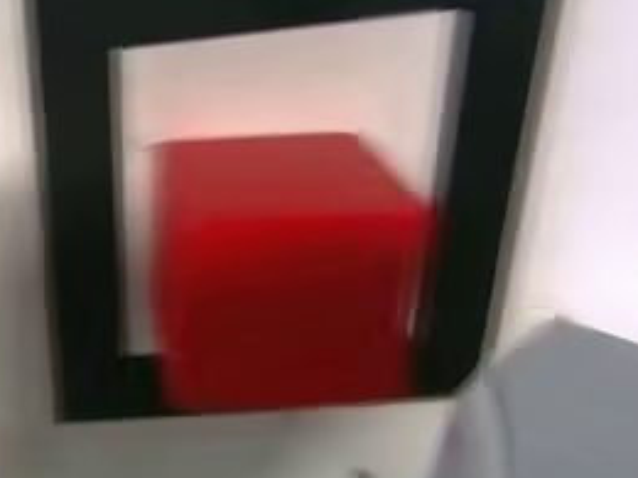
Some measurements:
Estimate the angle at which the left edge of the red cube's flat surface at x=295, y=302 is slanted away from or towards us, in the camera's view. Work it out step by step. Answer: Normal (right, down, forward): x=0.23, y=0.41, z=-0.88
Result: 14 deg towards
